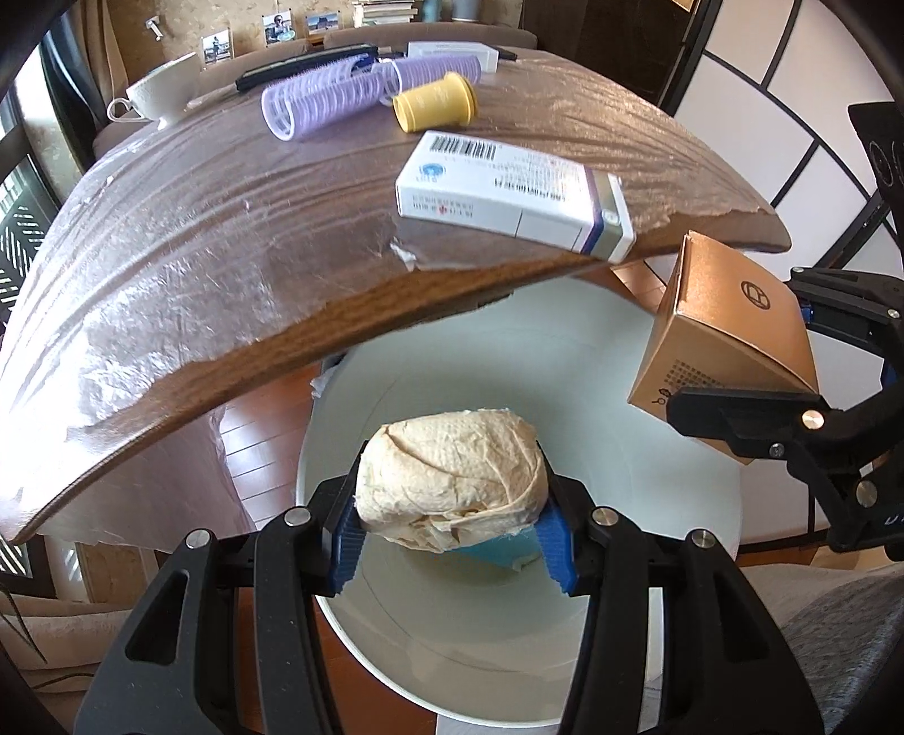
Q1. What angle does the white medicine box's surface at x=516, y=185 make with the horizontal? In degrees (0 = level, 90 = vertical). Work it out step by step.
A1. Normal (right, down, forward): x=0.08, y=-0.42, z=-0.90
Up: x=0.08, y=-0.44, z=-0.90
Result: 1 degree

